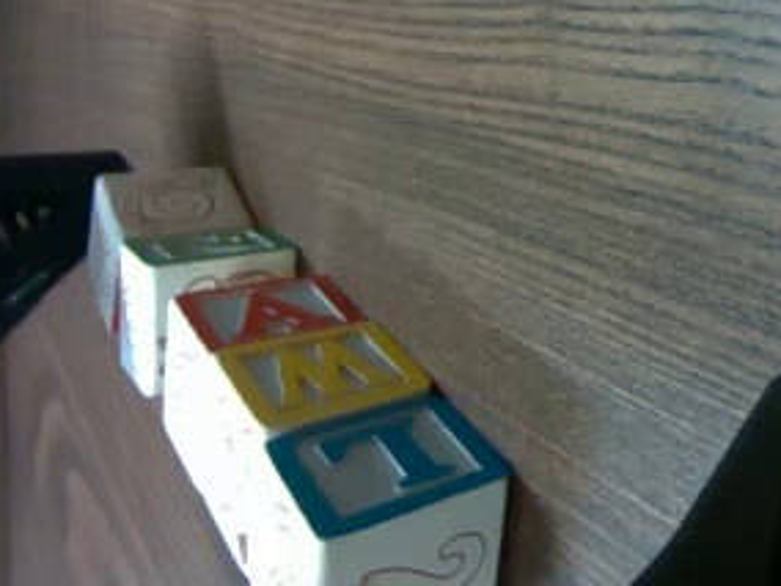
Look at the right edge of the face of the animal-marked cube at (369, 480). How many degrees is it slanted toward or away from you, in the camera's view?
away by 6°

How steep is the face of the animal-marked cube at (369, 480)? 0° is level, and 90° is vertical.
87°

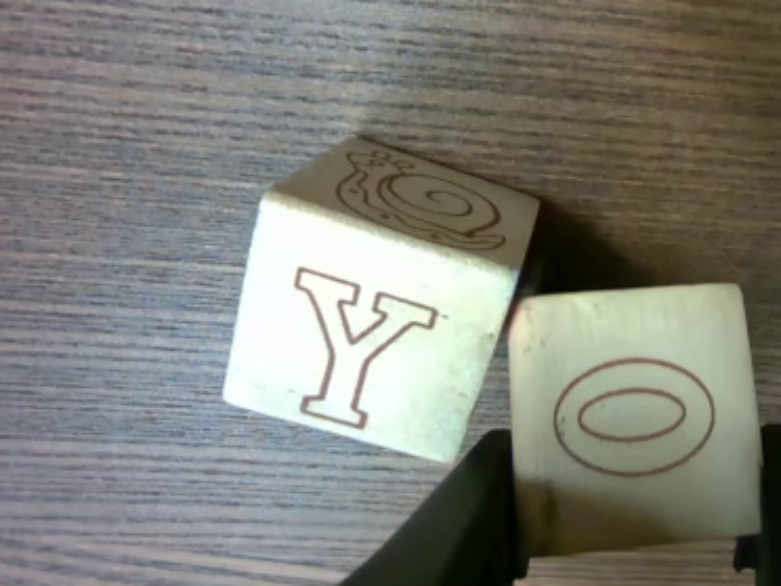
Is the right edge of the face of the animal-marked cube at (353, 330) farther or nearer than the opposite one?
nearer

